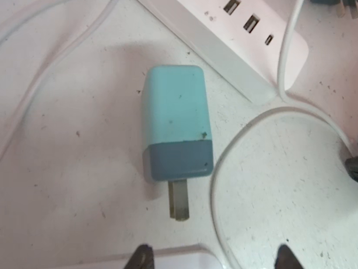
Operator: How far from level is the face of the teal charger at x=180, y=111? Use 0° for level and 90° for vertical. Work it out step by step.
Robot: Normal (right, down, forward): [0.17, -0.18, -0.97]
Up: [0.20, -0.14, -0.97]
Result: 3°
